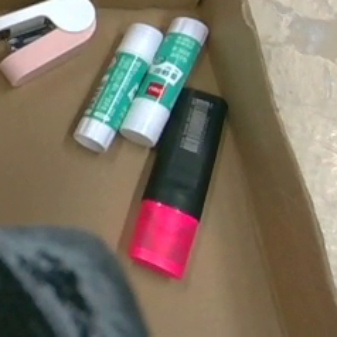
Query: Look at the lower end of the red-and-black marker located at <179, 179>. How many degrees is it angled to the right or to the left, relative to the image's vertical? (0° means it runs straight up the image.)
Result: left by 15 deg
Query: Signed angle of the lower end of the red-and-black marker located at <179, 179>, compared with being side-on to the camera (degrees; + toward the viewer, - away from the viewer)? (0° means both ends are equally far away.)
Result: 15
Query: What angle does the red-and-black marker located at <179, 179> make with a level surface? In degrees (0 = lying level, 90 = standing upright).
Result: 1 deg
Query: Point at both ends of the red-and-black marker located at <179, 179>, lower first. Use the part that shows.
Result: <155, 269> and <203, 91>
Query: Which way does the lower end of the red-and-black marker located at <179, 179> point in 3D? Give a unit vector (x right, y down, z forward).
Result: x=-0.28, y=0.92, z=-0.27
